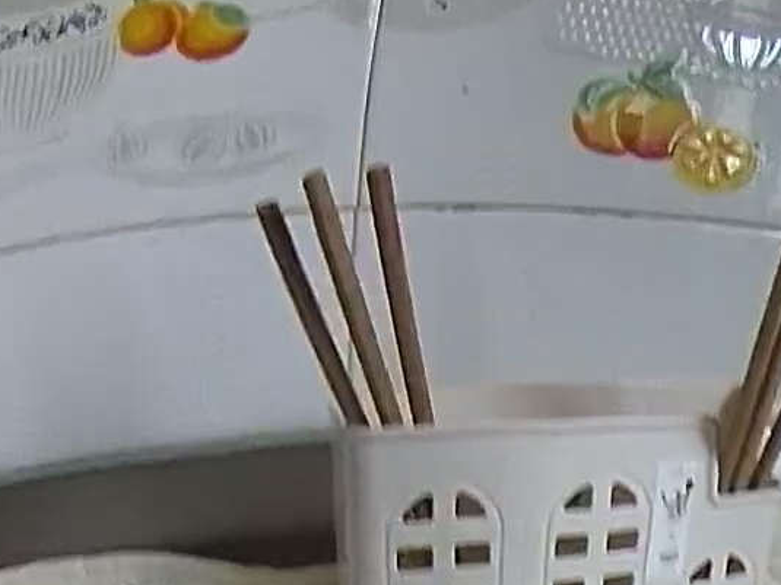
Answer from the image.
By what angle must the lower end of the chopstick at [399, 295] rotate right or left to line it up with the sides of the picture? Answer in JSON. {"turn": "left", "degrees": 10}
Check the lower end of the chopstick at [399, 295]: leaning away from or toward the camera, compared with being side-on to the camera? away
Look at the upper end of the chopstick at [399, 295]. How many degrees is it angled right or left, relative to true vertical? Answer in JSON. {"direction": "left", "degrees": 13}
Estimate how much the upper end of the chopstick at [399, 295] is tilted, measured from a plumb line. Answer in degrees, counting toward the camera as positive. 8
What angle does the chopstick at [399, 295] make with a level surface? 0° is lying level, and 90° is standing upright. 75°
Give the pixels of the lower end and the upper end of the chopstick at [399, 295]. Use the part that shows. [425, 425] and [377, 164]
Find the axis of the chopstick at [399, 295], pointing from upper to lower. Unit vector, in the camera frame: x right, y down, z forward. x=0.21, y=0.95, z=0.22
